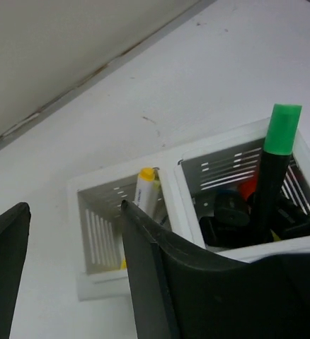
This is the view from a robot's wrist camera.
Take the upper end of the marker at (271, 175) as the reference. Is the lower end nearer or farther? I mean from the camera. Farther
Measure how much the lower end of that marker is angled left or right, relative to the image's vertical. 13° left
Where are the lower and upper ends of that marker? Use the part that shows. (255, 243) and (288, 104)
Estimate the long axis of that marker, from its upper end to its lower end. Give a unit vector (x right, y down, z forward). x=-0.08, y=0.94, z=0.32
